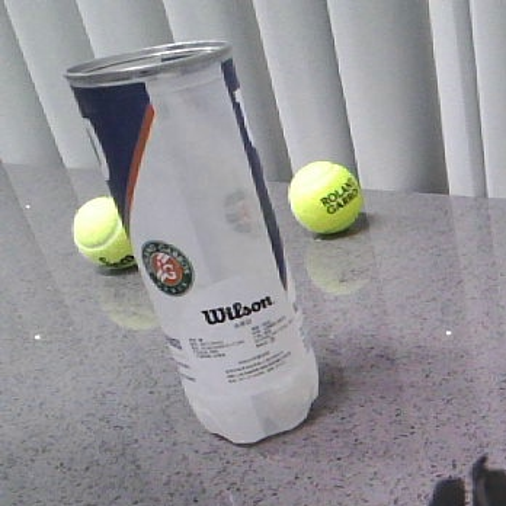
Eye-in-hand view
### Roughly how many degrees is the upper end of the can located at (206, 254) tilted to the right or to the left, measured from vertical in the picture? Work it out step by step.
Ends: upper (140, 49); lower (265, 437)
Result: 18 degrees to the left

